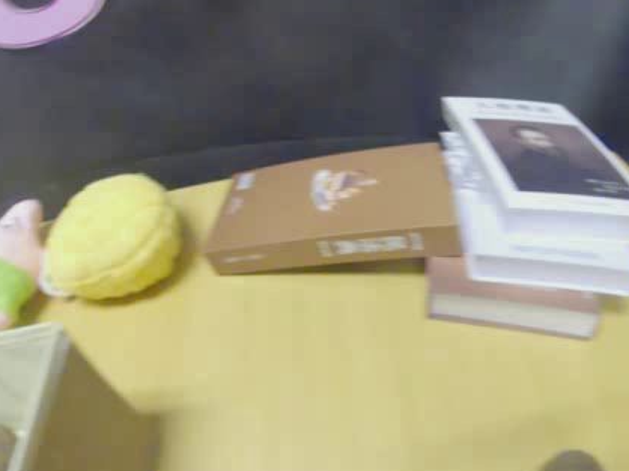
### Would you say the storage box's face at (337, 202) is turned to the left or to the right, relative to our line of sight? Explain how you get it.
Normal (right, down, forward): [-0.30, -0.76, -0.58]
Result: To the left

